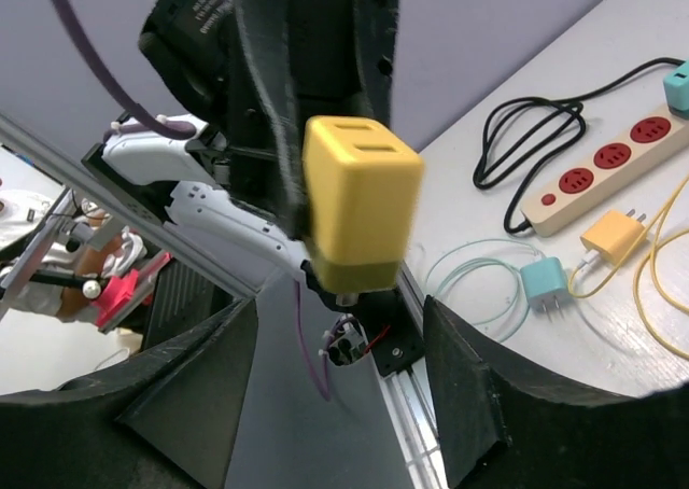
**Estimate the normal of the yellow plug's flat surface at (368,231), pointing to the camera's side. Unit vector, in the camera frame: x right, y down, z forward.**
(0.21, 0.51, -0.84)

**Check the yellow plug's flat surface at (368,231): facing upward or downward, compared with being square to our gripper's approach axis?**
Up

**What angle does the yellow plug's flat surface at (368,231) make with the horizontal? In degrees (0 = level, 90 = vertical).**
88°

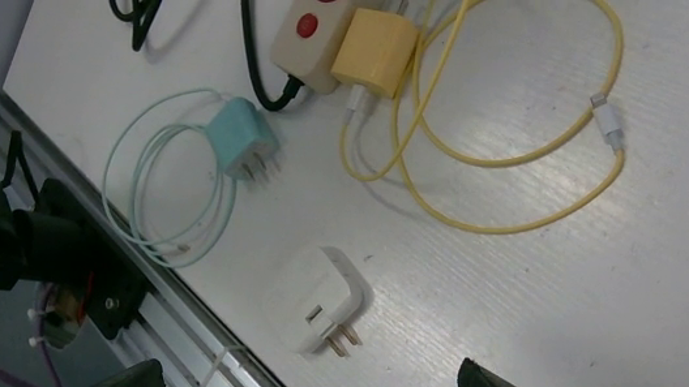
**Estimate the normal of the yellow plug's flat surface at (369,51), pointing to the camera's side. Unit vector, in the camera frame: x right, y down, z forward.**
(-0.53, -0.22, -0.82)

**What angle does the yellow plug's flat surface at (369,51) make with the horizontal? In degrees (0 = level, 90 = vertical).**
2°

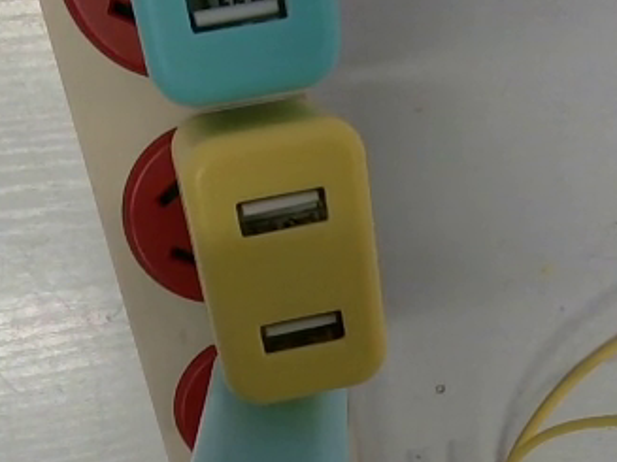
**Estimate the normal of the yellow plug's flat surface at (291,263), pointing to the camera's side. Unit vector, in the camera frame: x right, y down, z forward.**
(0.09, 0.29, -0.95)

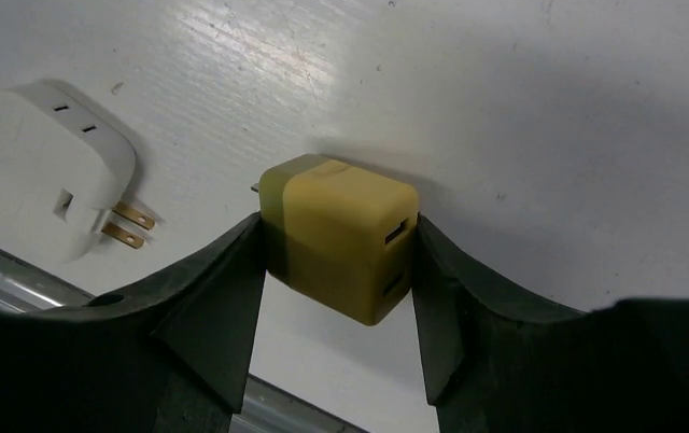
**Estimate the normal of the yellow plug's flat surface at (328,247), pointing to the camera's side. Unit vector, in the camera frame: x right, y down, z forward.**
(-0.55, 0.40, -0.74)

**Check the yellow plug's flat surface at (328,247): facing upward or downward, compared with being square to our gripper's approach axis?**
Up

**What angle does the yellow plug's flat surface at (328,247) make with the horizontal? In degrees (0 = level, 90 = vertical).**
21°

